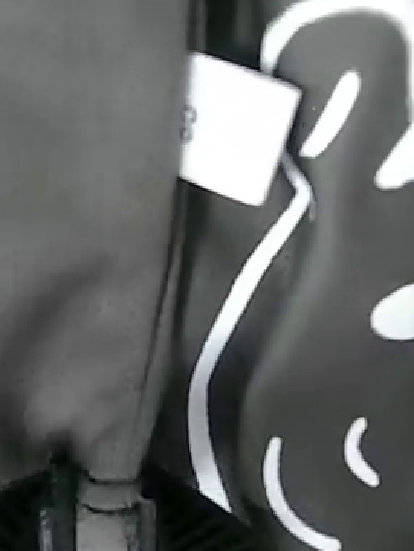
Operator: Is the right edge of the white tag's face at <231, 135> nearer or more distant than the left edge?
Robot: more distant
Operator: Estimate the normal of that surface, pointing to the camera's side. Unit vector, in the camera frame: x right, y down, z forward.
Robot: [0.16, 0.30, -0.94]
